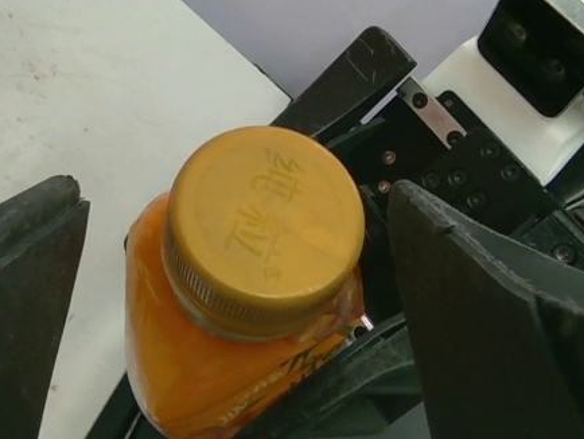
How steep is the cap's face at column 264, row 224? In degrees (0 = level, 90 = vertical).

28°

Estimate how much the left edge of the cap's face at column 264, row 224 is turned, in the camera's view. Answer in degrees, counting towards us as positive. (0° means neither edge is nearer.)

11

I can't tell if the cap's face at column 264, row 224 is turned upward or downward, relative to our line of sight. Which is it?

up

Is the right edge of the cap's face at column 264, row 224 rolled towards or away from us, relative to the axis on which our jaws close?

away

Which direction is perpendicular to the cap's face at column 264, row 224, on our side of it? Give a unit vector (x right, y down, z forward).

(0.22, -0.37, -0.90)

